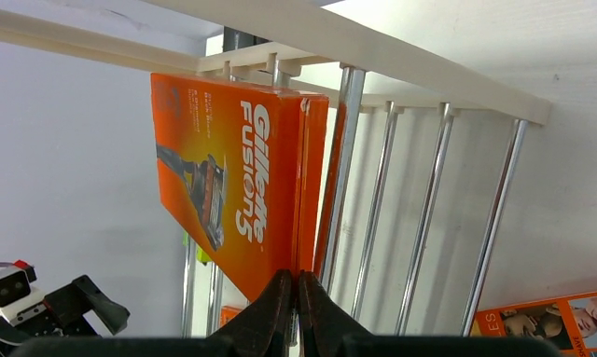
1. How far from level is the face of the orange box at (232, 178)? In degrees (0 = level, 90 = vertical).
10 degrees
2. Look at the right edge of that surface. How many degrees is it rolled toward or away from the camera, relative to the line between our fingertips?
Toward the camera by 56 degrees
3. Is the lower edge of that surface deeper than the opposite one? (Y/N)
Y
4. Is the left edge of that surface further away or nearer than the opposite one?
Further away
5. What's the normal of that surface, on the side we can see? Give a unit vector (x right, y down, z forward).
x=-0.83, y=0.14, z=-0.55
